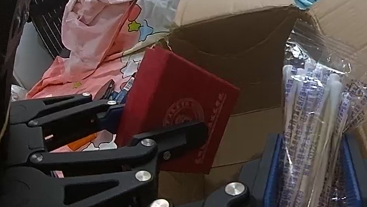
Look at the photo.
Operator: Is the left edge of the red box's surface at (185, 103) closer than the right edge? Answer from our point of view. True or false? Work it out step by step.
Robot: Normal (right, down, forward): [0.43, 0.32, -0.85]
Result: true
